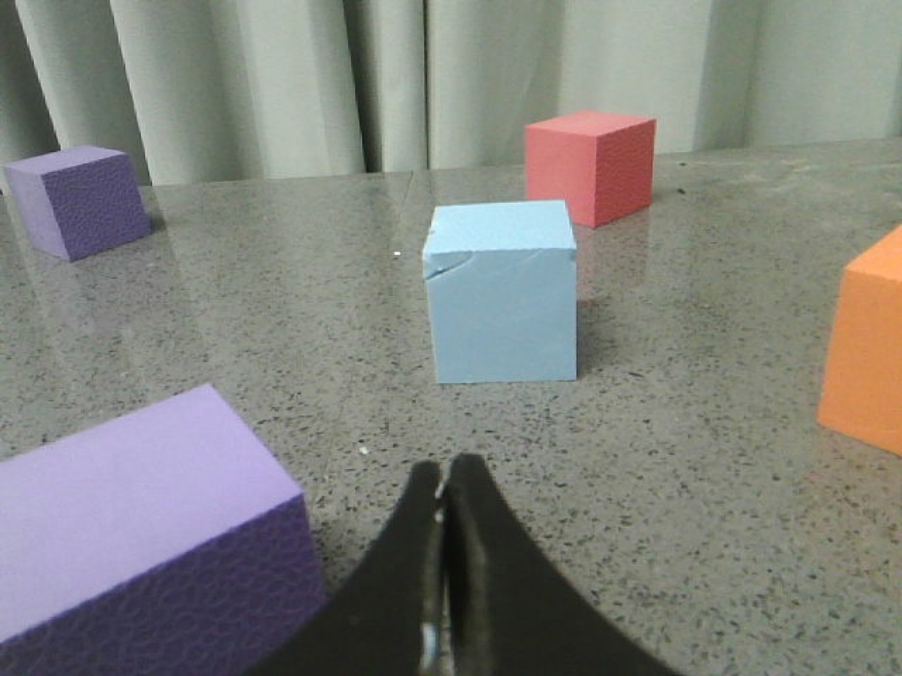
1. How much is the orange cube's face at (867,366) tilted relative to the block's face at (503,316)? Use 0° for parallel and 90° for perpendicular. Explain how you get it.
Normal (right, down, forward): (-0.75, 0.33, -0.58)
Other normal: (-0.07, 0.45, -0.89)
Result: 44°
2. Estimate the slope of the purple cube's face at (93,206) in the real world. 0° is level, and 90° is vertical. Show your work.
Normal (right, down, forward): (0.80, 0.21, -0.57)
Up: (-0.07, -0.88, -0.47)
Result: 88°
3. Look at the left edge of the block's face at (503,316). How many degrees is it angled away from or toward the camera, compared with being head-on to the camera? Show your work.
Normal (right, down, forward): (-0.07, 0.45, -0.89)
Result: 0°
